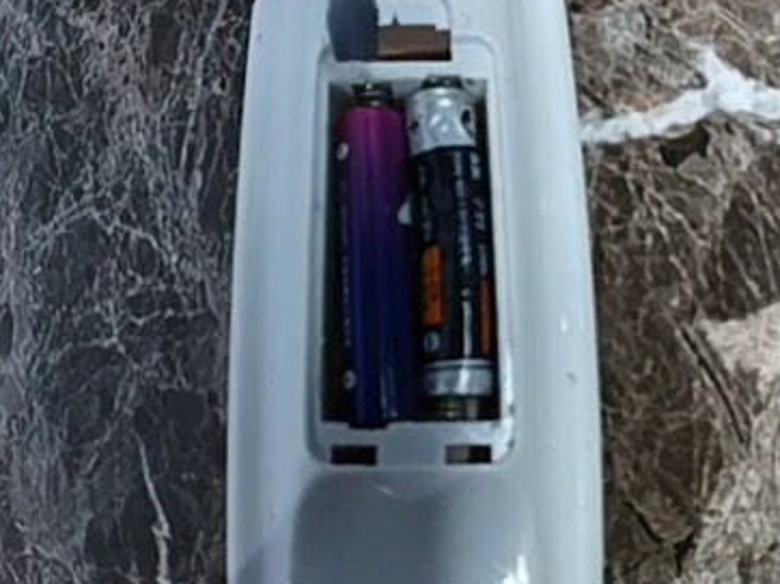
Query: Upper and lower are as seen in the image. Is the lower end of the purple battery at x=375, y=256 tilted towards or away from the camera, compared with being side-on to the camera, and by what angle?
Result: towards by 17 degrees
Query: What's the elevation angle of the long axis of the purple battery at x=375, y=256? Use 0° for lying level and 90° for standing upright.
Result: 15 degrees
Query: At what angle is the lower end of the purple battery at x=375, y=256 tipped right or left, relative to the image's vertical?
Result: right by 1 degree
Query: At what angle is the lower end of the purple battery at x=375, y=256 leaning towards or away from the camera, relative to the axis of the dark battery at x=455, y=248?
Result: 0 degrees
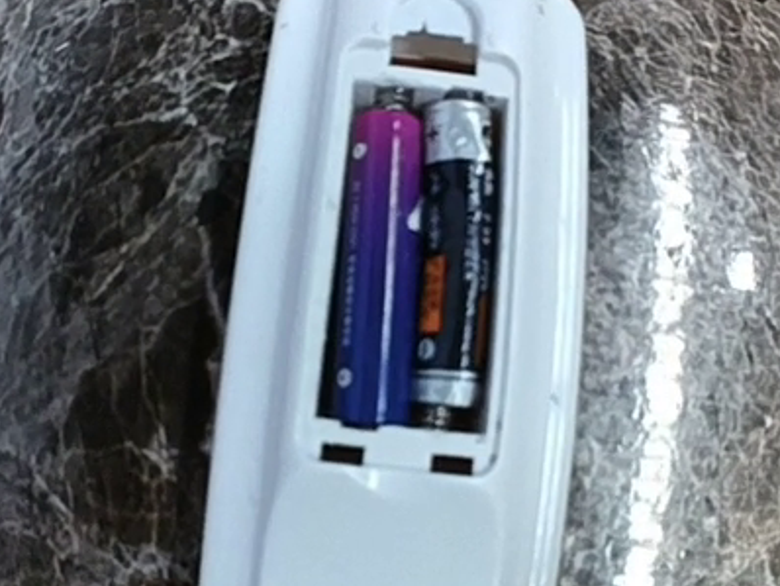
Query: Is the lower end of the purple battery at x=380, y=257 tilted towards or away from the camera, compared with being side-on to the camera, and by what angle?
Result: towards by 15 degrees
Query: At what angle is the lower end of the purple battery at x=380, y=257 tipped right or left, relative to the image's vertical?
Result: left by 3 degrees
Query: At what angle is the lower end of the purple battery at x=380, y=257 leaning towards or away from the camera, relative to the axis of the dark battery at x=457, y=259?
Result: towards by 1 degree
